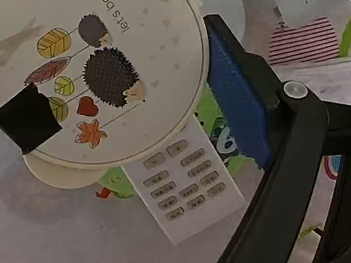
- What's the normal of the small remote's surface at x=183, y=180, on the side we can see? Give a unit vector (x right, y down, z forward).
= x=0.23, y=0.22, z=-0.95
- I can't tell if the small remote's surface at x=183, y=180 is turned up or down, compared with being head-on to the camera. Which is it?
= down
